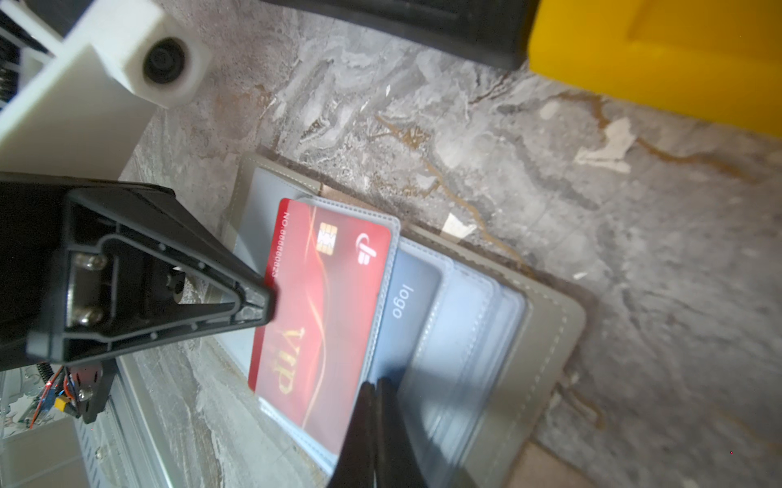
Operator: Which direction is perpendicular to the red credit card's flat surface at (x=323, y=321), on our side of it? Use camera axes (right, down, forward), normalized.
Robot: x=-0.41, y=0.00, z=-0.91
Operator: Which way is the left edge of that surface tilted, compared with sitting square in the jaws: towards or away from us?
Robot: Away.
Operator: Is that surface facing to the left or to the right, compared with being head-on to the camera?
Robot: Left.
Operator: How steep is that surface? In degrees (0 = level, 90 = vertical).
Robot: 4°.
